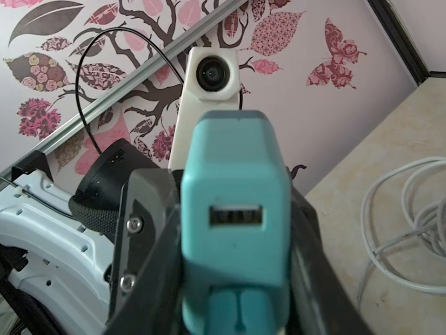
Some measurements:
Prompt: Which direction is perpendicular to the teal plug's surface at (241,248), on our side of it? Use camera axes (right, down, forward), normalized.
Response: [-0.02, 0.37, -0.93]

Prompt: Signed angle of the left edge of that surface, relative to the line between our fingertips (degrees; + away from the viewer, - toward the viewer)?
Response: -1

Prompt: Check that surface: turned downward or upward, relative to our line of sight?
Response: down

